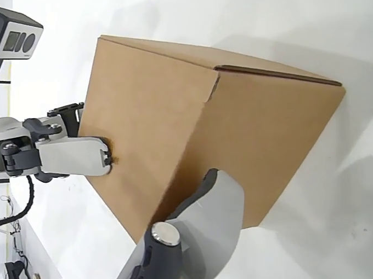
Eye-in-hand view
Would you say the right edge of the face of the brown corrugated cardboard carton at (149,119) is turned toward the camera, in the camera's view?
yes

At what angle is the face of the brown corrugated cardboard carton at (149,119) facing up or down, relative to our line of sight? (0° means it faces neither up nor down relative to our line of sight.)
0 degrees

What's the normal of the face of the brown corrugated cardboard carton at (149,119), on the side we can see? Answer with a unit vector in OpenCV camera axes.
x=-0.64, y=0.04, z=-0.77

